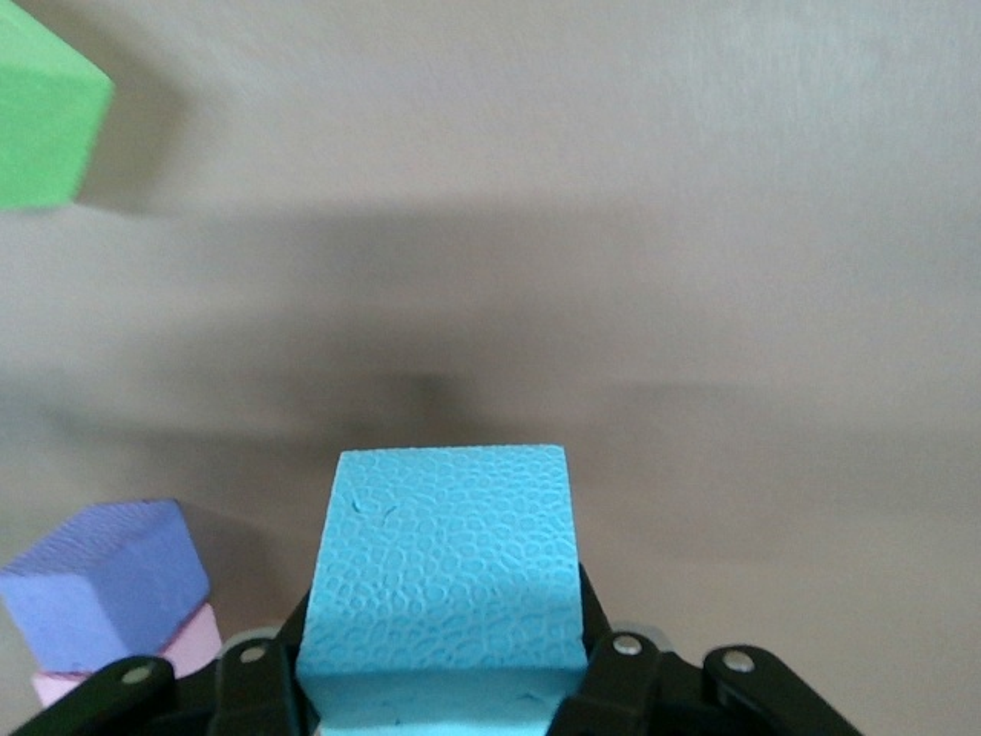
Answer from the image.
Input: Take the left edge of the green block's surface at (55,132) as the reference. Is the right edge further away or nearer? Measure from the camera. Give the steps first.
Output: Normal (right, down, forward): (0.81, 0.58, 0.09)
Result: Further away
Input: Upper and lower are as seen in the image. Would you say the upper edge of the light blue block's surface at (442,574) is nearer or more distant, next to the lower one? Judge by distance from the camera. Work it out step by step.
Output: Normal (right, down, forward): (-0.03, -0.81, -0.59)
Result: More distant
